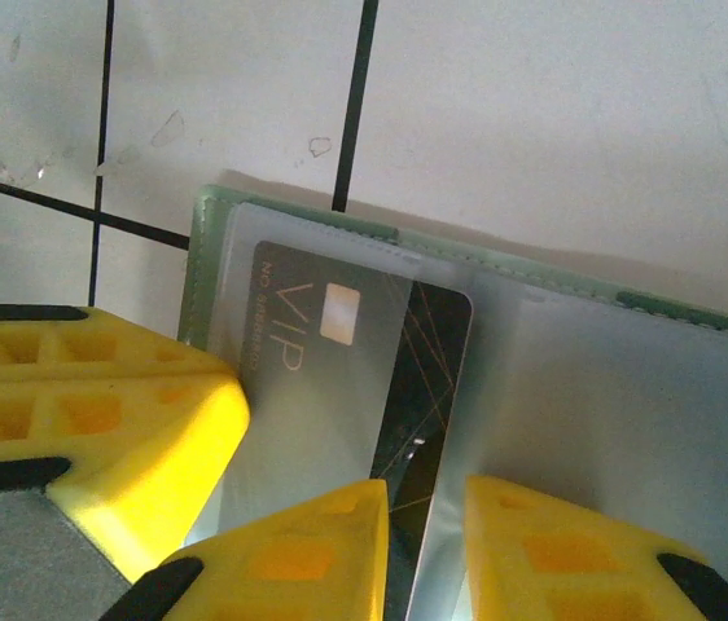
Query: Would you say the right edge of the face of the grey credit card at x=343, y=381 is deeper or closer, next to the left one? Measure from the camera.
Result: closer
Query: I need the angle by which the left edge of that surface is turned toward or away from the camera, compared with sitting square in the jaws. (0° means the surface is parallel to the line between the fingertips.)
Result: away by 31°
